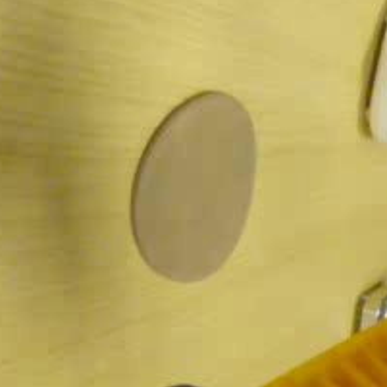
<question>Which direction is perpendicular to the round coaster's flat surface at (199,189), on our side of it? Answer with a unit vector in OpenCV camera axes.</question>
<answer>x=0.76, y=0.25, z=-0.60</answer>
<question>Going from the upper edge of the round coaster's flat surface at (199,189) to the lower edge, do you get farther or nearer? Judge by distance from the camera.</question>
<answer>Farther</answer>
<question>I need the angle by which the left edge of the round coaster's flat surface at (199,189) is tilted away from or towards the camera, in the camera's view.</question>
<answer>Towards the camera by 52°</answer>
